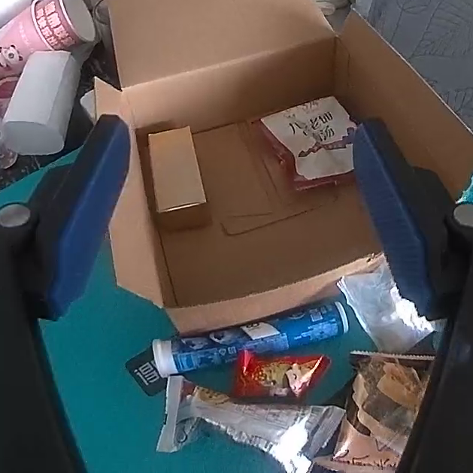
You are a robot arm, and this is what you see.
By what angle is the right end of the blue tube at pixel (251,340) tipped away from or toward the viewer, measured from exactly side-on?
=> away by 1 degree
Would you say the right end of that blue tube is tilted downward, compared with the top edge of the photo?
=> no
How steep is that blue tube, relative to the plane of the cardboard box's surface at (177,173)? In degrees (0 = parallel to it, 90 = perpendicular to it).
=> 1 degree
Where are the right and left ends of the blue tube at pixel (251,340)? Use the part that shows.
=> (347,313) and (153,358)
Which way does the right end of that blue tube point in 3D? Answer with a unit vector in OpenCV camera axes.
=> (0.97, -0.23, 0.04)
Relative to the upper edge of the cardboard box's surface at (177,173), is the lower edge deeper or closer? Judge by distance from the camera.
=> closer
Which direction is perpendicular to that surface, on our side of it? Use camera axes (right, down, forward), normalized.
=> (-0.11, -0.51, -0.86)
